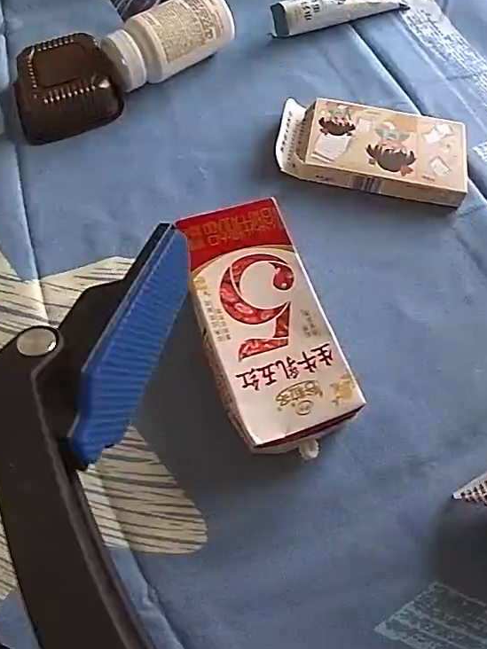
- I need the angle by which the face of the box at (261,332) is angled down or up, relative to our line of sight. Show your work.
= Normal (right, down, forward): (0.07, -0.31, -0.95)
Result: Up by 18°.
